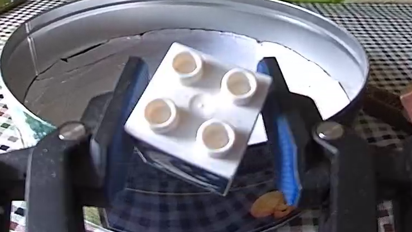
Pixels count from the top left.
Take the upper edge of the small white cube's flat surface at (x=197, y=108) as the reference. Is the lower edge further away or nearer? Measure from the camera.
nearer
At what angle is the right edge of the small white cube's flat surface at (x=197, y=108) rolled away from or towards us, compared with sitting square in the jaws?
away from us by 2 degrees
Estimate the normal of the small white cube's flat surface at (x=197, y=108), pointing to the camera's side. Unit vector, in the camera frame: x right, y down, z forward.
(0.06, -0.25, -0.97)
